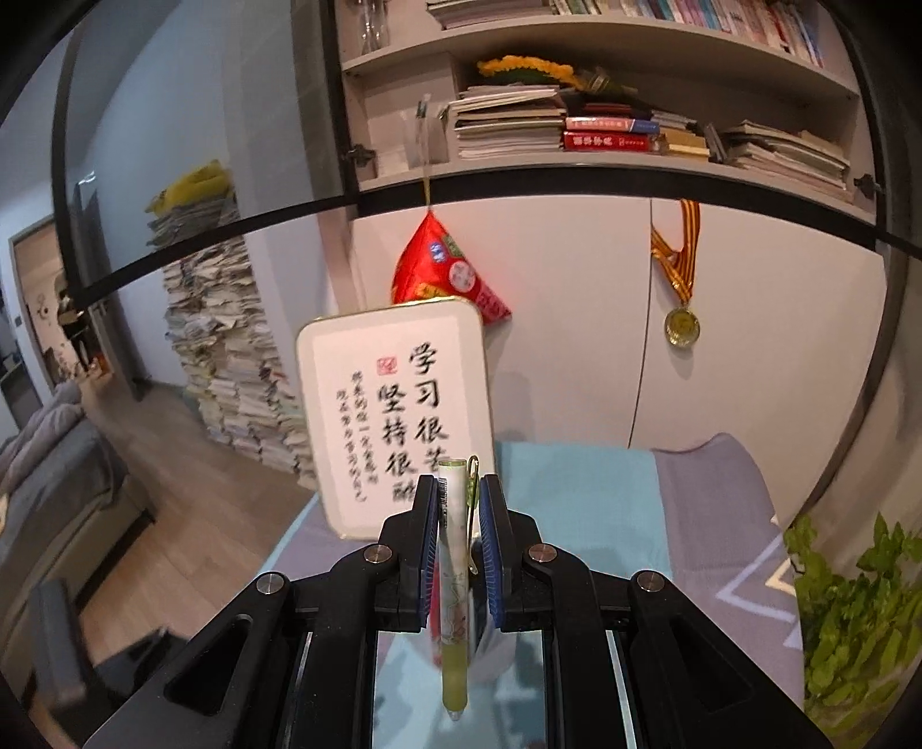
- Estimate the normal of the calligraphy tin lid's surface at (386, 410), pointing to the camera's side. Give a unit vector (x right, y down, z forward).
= [-0.07, 0.07, -1.00]
